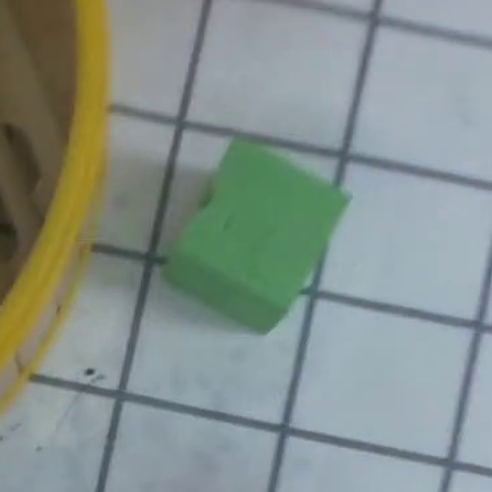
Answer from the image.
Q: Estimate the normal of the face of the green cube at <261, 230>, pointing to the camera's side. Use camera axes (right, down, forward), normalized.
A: x=0.15, y=-0.21, z=-0.97
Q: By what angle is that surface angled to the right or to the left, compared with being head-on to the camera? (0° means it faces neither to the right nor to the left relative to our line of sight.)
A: 10° to the right.
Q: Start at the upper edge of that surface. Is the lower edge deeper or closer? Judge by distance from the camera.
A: Closer.
